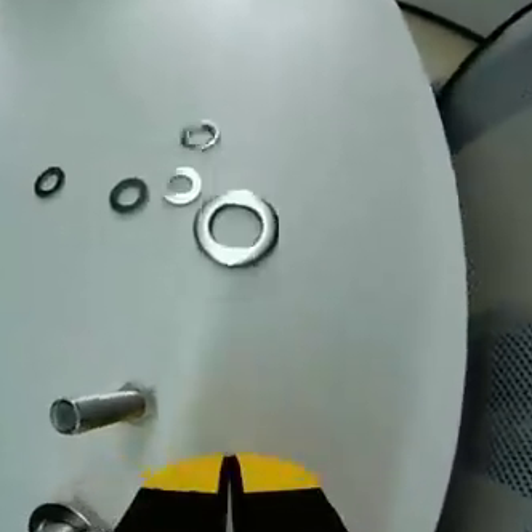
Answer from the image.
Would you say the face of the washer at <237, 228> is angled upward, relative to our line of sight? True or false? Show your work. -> Normal (right, down, forward): x=0.08, y=-0.33, z=-0.94
Result: true
